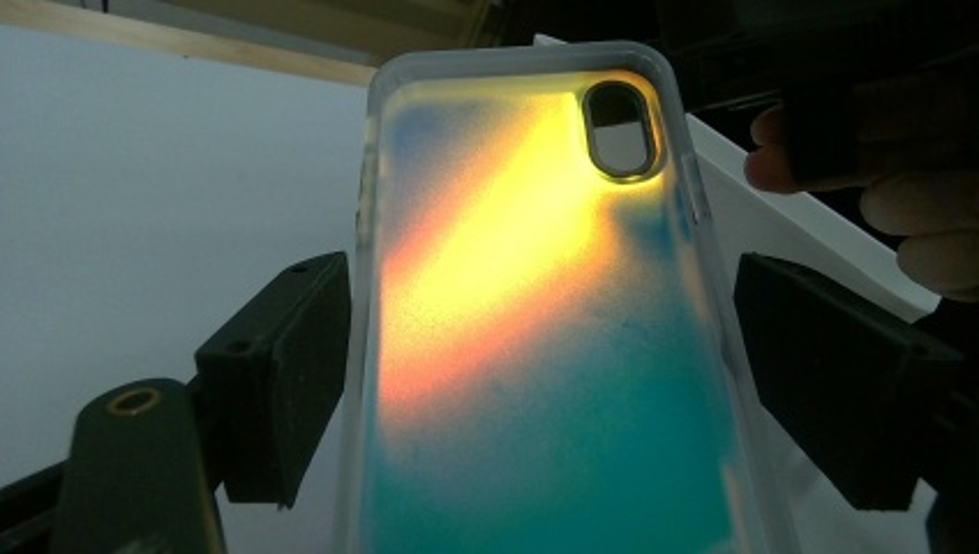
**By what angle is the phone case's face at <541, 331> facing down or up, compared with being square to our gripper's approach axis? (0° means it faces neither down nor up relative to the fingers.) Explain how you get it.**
Normal (right, down, forward): (-0.04, -0.42, -0.91)
Fingers: (0.00, -0.30, 0.95)
Result: up by 42 degrees

